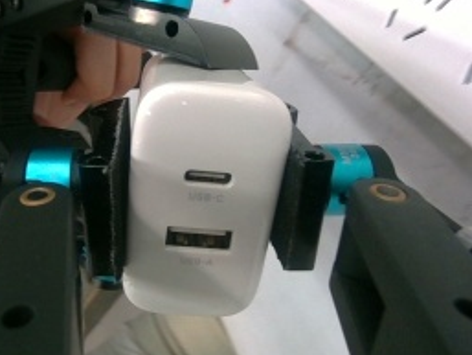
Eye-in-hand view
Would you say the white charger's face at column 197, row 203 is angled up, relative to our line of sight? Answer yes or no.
No
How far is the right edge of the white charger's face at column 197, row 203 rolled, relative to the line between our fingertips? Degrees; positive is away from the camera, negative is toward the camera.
-1
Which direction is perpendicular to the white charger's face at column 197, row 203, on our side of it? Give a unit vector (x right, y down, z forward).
x=0.17, y=0.36, z=-0.92
